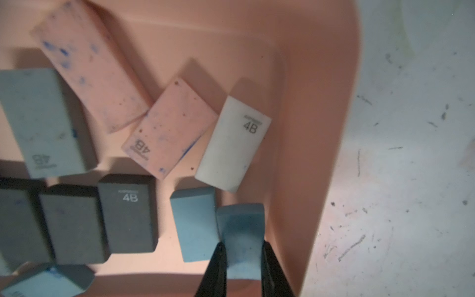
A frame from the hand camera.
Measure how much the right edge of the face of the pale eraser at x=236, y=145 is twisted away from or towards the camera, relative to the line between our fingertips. 5° away.
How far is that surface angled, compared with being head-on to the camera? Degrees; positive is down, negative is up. 19
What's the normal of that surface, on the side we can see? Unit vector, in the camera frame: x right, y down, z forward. [0.08, 0.35, -0.93]
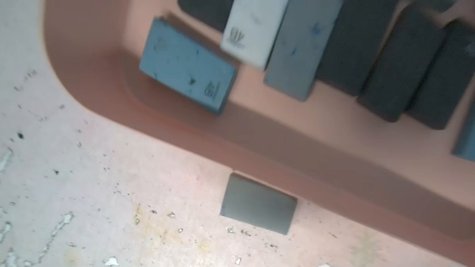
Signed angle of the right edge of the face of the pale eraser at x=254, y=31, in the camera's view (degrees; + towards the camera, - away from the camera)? 1
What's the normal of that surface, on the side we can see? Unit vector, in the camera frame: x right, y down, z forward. [-0.09, -0.01, -1.00]
